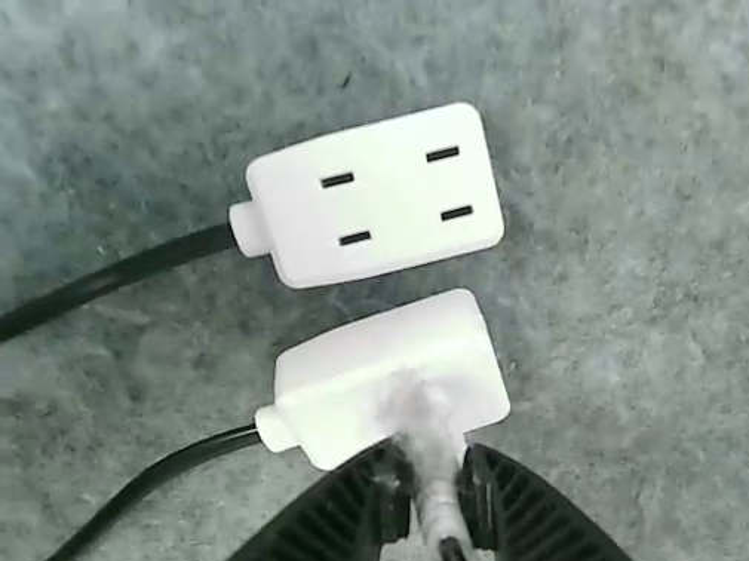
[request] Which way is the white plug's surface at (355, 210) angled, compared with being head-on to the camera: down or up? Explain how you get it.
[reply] Normal (right, down, forward): [-0.11, 0.31, -0.94]
Result: down
